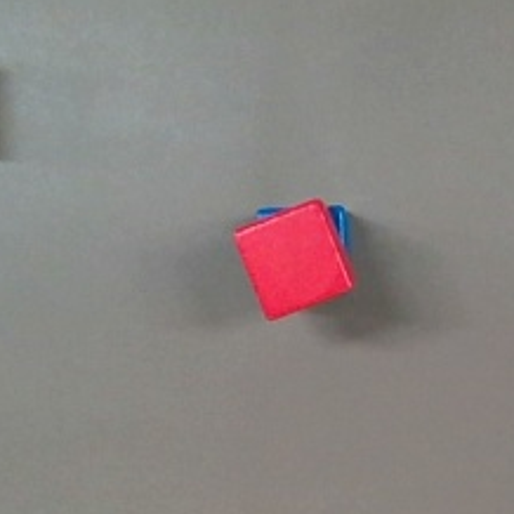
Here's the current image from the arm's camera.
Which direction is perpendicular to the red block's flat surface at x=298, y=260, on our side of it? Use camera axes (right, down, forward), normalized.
[-0.22, 0.08, -0.97]
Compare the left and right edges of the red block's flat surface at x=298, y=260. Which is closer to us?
right
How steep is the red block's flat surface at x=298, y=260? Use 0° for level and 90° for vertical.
6°
